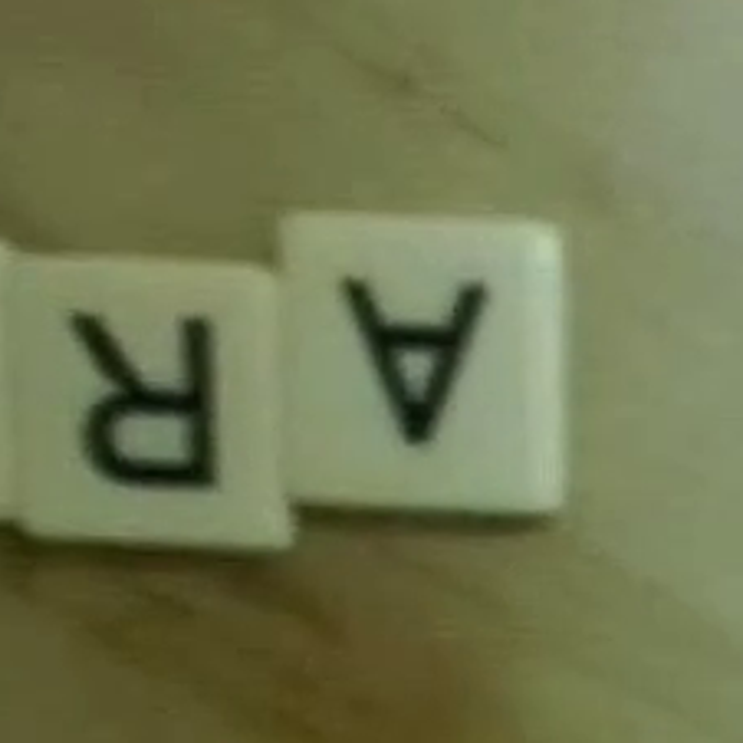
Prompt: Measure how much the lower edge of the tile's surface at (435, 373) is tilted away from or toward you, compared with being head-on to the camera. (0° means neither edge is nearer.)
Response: toward by 3°

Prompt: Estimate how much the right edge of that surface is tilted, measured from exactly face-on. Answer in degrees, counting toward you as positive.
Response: 13

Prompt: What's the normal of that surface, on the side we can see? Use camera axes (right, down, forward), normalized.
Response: x=-0.24, y=-0.06, z=-0.97

